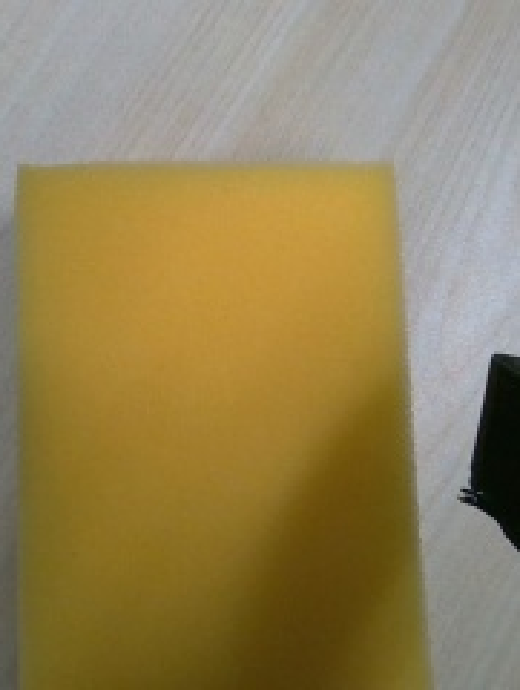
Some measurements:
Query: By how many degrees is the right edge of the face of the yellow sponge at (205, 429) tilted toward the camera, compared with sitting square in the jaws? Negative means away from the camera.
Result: -2
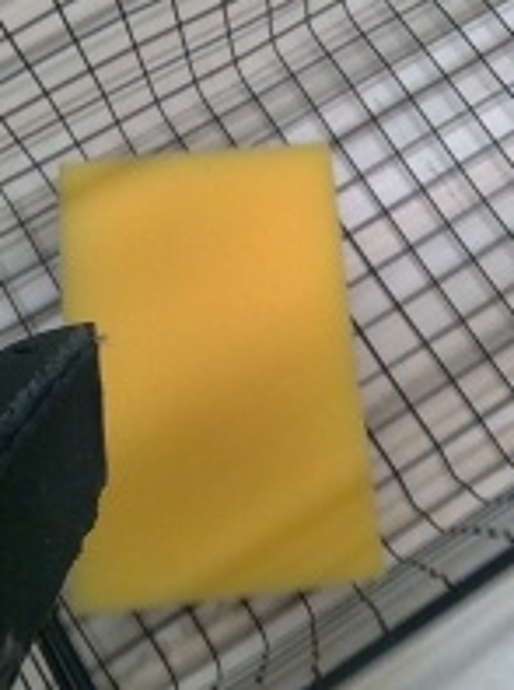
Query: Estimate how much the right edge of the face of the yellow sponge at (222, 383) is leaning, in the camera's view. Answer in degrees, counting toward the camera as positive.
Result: 6
